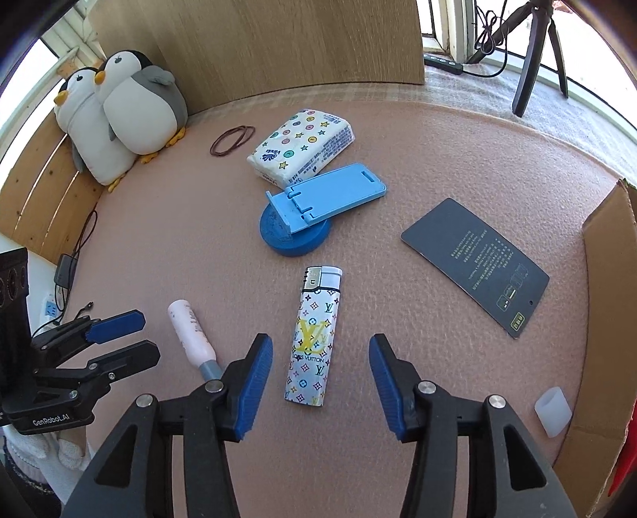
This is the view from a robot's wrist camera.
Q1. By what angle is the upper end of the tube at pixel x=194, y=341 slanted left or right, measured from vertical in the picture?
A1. 26 degrees left

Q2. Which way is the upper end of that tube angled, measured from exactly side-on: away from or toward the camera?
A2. Away

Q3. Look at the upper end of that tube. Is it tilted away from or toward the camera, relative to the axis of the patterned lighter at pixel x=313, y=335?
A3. Away

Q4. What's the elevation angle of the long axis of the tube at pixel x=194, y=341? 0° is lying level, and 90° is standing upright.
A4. 8 degrees

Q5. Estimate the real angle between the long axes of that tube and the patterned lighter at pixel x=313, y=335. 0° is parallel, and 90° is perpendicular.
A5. 43 degrees

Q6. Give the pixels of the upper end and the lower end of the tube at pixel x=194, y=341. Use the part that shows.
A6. x=176, y=300 and x=215, y=380

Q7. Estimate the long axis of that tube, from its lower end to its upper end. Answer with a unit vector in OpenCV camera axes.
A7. [-0.58, -0.74, 0.35]

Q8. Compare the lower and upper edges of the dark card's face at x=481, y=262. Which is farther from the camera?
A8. Upper

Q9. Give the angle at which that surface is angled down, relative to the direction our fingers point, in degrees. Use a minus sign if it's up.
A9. -34

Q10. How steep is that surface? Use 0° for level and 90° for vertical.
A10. 0 degrees

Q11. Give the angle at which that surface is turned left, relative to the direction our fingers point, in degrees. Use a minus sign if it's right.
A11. 19

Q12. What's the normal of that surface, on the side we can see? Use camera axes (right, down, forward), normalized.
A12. [-0.28, -0.38, -0.88]

